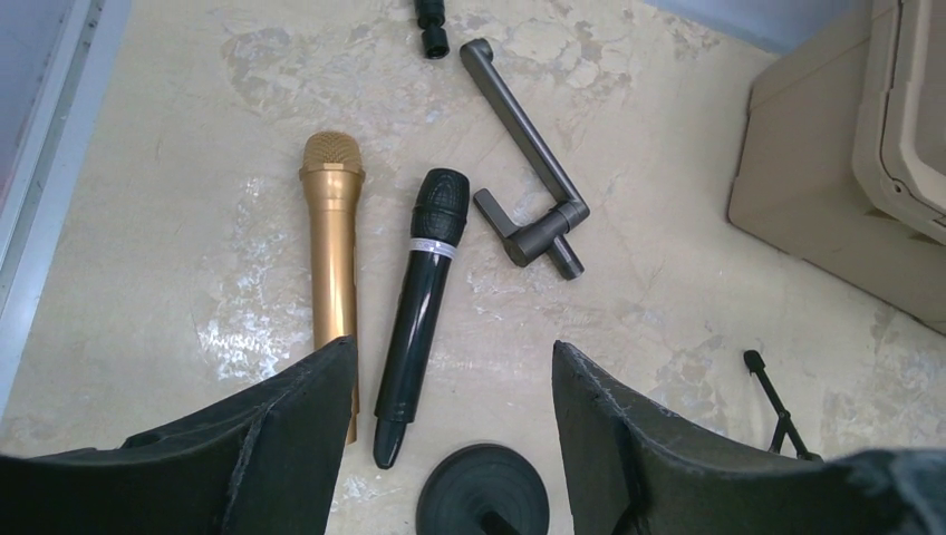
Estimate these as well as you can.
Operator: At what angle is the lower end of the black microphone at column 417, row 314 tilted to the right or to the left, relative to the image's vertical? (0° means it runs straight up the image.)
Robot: 12 degrees left
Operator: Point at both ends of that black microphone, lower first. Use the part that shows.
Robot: column 384, row 468 and column 450, row 169
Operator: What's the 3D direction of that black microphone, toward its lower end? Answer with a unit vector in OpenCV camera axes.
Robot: (-0.20, 0.97, -0.14)
